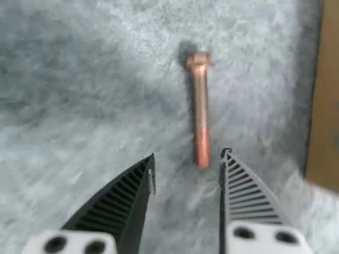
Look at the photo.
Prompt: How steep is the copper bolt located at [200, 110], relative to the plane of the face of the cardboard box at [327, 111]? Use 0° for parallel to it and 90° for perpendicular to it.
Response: 11 deg

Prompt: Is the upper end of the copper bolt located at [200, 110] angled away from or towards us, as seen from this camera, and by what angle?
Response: Towards by 3 deg

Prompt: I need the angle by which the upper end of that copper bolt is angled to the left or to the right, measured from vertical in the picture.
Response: Left by 2 deg

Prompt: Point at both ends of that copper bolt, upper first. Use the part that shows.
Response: [199, 51] and [202, 167]

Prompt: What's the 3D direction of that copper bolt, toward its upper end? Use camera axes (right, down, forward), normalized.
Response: [-0.05, -0.99, -0.12]

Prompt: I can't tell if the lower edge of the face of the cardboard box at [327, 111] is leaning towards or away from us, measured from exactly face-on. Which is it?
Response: Towards

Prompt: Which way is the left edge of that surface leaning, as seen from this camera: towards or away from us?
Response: Away

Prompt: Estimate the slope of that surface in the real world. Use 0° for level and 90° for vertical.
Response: 89 deg

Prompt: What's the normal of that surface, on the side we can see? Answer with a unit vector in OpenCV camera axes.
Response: [-0.96, -0.11, -0.24]

